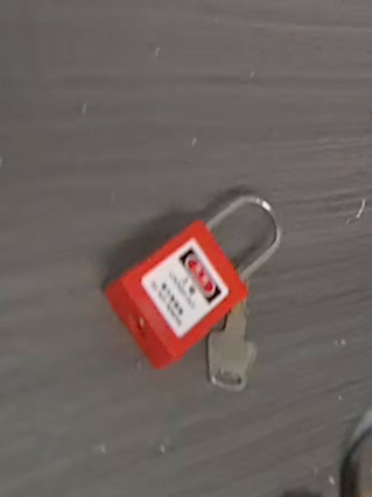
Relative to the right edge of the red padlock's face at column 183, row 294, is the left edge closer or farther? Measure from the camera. closer
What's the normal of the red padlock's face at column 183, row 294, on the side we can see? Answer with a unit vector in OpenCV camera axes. x=0.42, y=-0.30, z=-0.86
